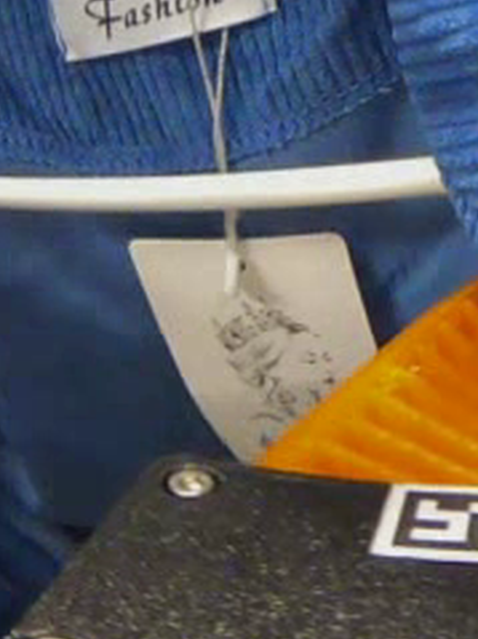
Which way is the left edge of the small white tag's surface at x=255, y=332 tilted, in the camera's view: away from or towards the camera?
Away.
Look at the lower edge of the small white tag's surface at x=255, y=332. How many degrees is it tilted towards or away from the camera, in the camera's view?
33 degrees away.
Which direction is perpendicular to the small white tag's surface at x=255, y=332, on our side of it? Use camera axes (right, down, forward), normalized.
[-0.32, 0.51, -0.80]
